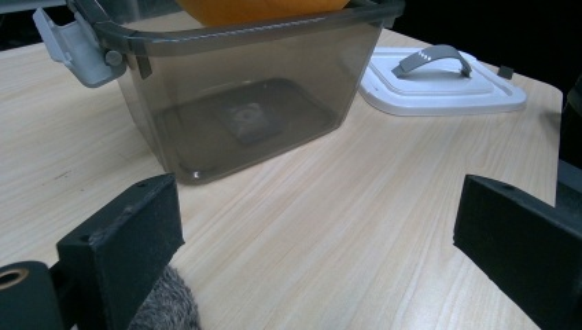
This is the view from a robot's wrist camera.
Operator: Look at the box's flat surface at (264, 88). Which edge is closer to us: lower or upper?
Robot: upper
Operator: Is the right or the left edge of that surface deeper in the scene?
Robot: right
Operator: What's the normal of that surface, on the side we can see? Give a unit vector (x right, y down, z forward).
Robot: [0.56, 0.66, -0.50]
